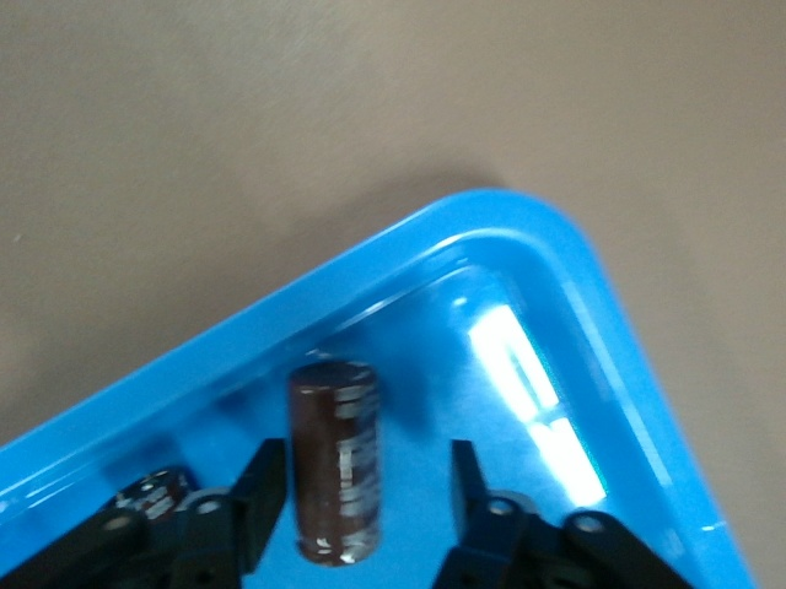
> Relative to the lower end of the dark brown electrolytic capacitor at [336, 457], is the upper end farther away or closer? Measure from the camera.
closer
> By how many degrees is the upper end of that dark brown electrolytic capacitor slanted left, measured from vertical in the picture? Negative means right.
4
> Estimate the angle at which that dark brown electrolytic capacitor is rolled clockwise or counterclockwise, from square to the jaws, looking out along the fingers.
1 degree counterclockwise
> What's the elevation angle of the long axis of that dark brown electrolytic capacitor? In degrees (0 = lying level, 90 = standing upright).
1 degree
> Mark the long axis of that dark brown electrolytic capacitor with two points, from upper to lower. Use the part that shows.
[330, 361] and [343, 564]
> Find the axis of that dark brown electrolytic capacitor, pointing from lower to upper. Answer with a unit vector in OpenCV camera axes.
[-0.04, -0.99, -0.15]
